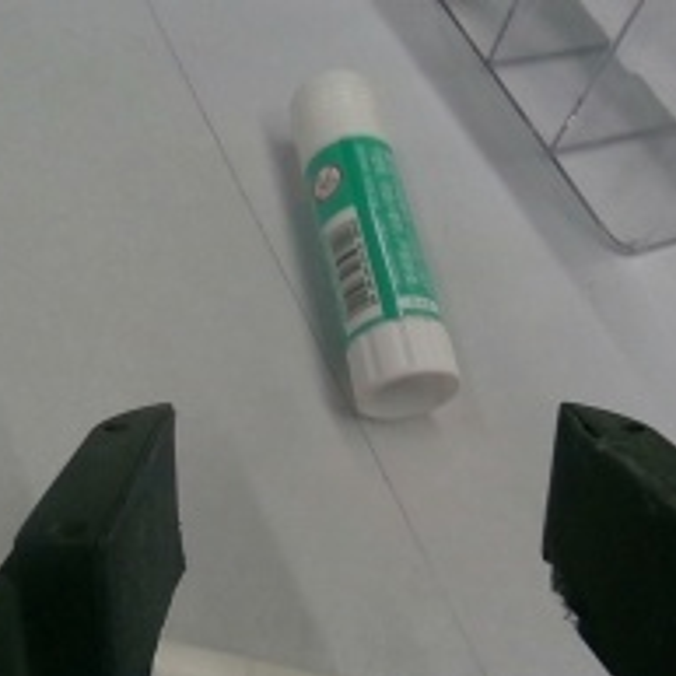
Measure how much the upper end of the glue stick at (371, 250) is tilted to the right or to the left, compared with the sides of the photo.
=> 16 degrees left.
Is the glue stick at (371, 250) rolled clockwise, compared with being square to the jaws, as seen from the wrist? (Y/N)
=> N
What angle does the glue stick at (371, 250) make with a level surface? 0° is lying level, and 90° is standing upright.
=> 0 degrees.
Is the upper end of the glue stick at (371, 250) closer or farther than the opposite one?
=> Farther.
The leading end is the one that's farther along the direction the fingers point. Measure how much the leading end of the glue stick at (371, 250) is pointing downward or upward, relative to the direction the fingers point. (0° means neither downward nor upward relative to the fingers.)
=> 47 degrees up.
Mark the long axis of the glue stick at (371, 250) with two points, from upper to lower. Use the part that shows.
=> (321, 74) and (417, 414)
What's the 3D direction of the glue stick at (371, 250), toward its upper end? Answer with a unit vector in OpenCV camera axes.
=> [-0.21, -0.85, 0.49]
